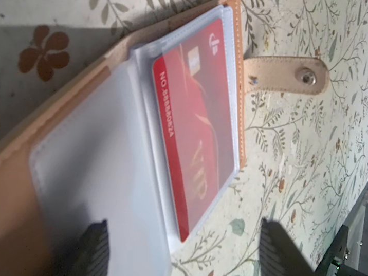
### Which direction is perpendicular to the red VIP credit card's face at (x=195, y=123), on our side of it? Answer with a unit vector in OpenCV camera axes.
[0.82, 0.23, -0.53]

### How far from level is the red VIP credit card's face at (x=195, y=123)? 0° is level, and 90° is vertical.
3 degrees.

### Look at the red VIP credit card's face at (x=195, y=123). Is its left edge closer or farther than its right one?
Closer.

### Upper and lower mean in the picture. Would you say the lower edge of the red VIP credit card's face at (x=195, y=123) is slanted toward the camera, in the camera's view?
No.

